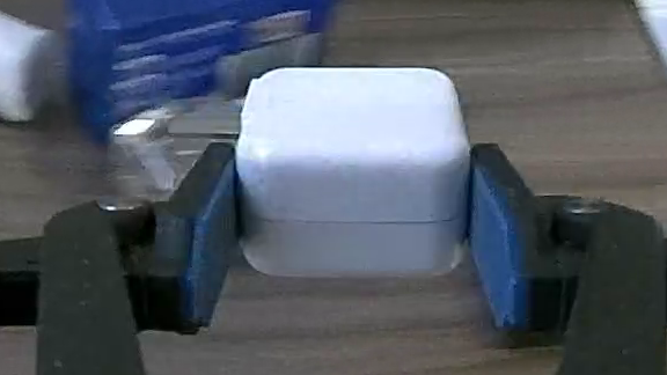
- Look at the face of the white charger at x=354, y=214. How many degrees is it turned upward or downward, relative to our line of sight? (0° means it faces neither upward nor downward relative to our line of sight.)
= 30 deg down
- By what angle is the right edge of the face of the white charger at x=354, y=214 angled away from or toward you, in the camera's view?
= 1 deg toward
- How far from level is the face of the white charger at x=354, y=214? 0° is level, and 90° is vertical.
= 68 deg
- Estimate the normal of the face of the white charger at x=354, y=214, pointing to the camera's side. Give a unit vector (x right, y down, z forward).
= [-0.04, 0.47, -0.88]
